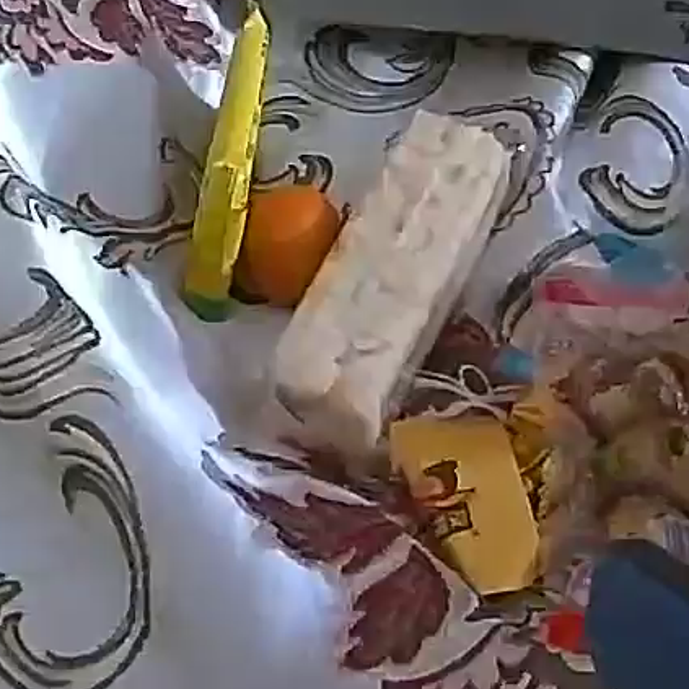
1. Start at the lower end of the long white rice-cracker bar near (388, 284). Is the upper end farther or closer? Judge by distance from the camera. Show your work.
Ends: upper (469, 120); lower (304, 447)
Axis, lower to upper (right, down, forward): (0.37, -0.70, 0.61)
Result: Farther
